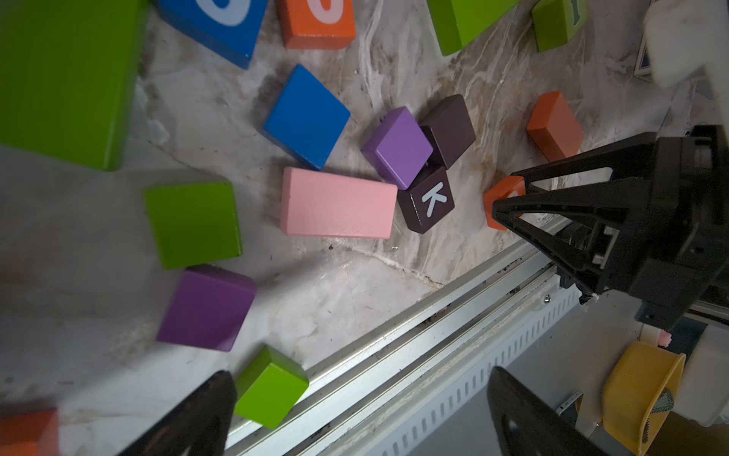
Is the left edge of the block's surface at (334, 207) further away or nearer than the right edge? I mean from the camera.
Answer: nearer
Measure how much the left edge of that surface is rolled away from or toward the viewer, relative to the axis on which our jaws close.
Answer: 28 degrees toward
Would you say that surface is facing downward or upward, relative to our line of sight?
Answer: down
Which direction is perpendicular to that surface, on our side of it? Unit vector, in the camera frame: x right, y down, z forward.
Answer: [0.48, 0.23, -0.84]
